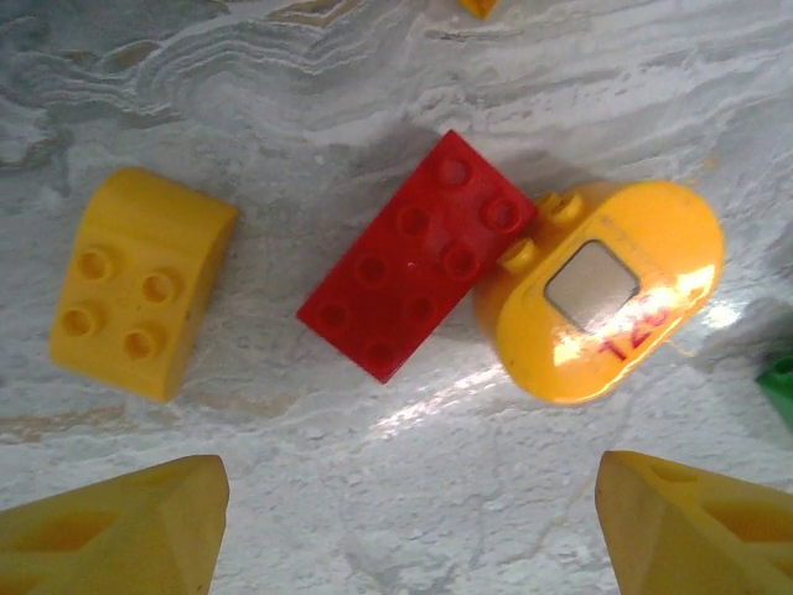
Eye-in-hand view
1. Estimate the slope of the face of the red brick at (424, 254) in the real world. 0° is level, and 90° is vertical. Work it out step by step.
Normal (right, down, forward): (0.01, 0.18, -0.98)
Up: (0.04, 0.23, -0.97)
Result: 3 degrees.
